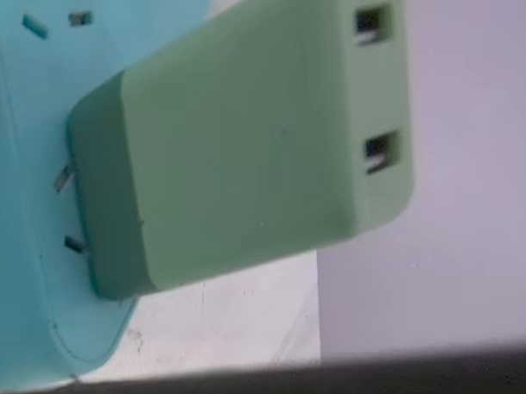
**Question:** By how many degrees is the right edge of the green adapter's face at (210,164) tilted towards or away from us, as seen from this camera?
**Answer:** 27° towards

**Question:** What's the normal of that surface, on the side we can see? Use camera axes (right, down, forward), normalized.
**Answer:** [-0.40, 0.11, -0.91]

